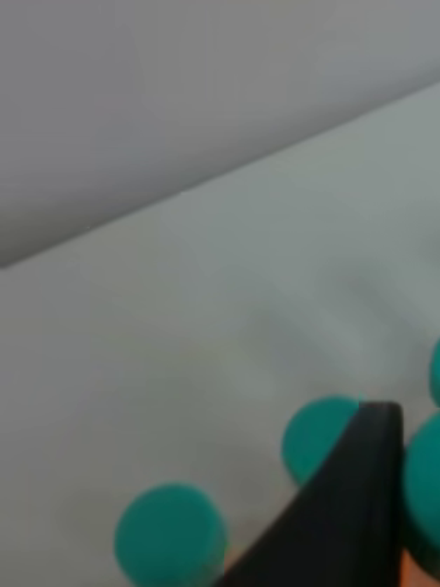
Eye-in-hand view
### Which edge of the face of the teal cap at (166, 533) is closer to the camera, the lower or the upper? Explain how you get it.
Normal (right, down, forward): x=-0.20, y=-0.48, z=-0.85
Result: The lower edge.

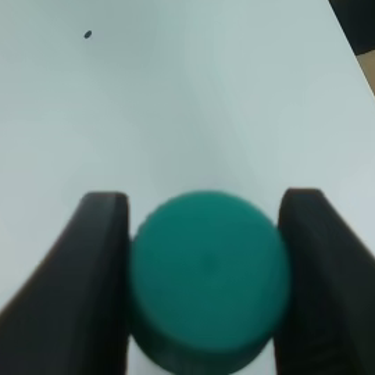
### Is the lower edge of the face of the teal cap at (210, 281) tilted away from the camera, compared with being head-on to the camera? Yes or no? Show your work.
Normal (right, down, forward): x=0.07, y=-0.55, z=-0.83
Result: No.

